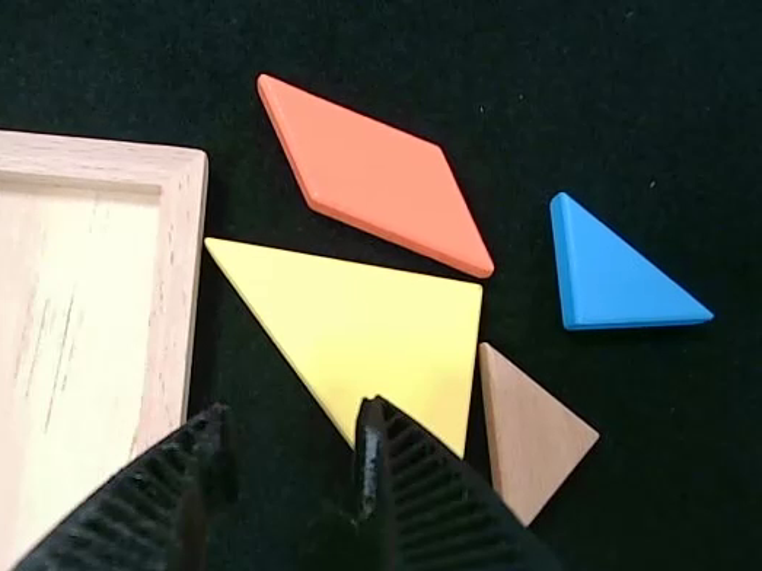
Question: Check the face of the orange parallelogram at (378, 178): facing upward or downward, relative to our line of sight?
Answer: upward

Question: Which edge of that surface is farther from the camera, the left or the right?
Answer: the right edge

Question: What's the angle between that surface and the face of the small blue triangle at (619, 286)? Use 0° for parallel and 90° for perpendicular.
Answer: 3 degrees

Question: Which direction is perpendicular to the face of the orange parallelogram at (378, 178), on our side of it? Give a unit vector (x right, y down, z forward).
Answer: [0.21, -0.24, -0.95]

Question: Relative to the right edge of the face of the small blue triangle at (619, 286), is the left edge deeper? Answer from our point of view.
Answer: no

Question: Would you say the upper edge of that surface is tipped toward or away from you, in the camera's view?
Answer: away from me

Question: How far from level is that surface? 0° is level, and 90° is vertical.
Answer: 2 degrees

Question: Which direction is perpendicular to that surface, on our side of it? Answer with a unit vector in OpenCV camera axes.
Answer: [0.15, -0.24, -0.96]

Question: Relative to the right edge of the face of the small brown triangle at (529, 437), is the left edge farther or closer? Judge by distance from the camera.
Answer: closer

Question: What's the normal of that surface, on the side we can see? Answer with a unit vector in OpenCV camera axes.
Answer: [0.16, -0.23, -0.96]

